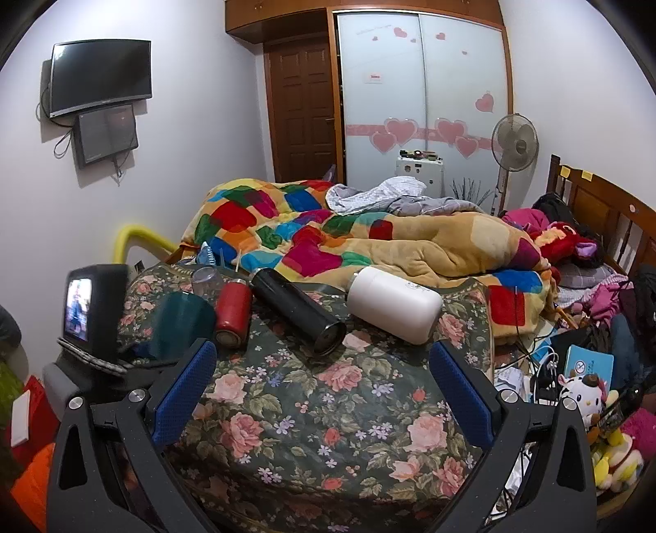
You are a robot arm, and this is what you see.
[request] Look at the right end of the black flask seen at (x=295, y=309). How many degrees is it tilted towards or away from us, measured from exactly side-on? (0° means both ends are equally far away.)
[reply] 42 degrees towards
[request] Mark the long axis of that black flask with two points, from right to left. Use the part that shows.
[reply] (x=338, y=347) and (x=253, y=271)
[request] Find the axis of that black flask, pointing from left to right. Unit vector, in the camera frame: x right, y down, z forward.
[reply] x=0.66, y=0.41, z=-0.63
